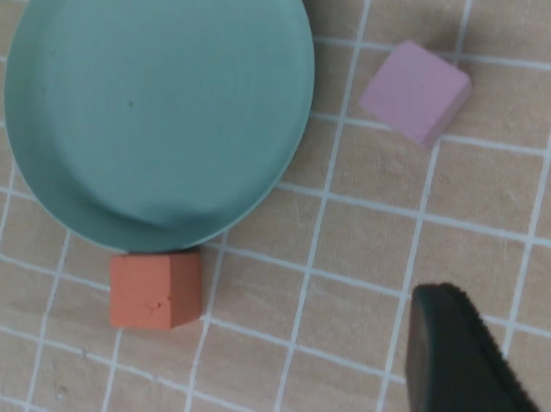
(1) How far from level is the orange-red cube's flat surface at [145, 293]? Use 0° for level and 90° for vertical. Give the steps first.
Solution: Normal (right, down, forward): (-0.29, 0.00, -0.96)
Up: (-0.31, -0.04, -0.95)
Result: 2 deg
